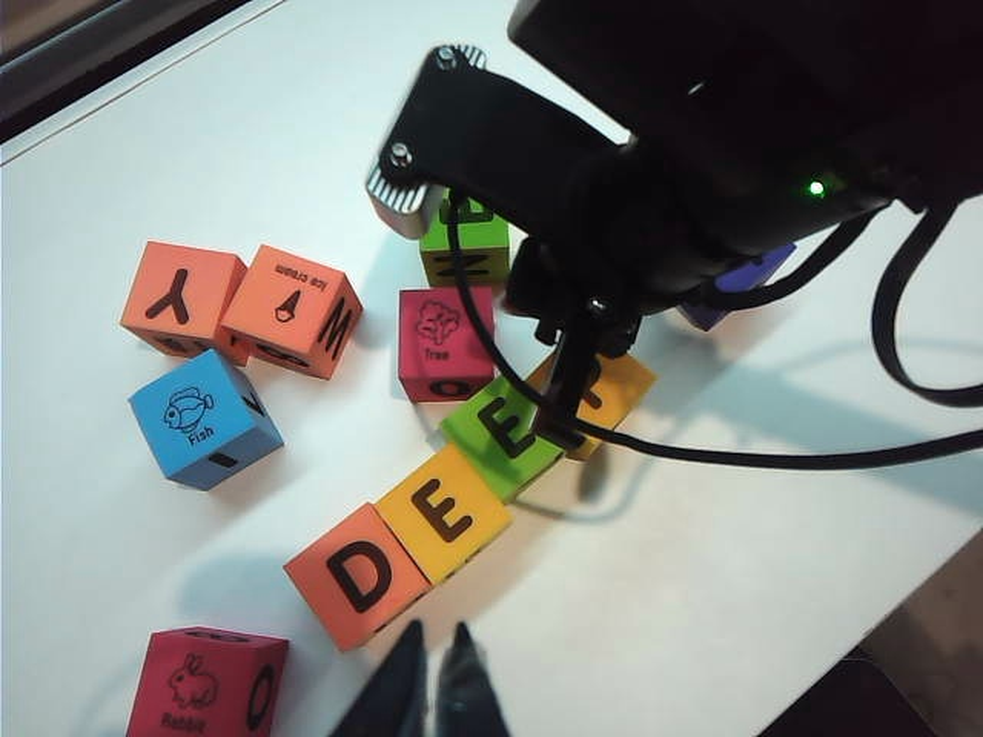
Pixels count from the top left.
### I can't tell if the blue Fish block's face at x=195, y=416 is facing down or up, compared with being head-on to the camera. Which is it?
Up

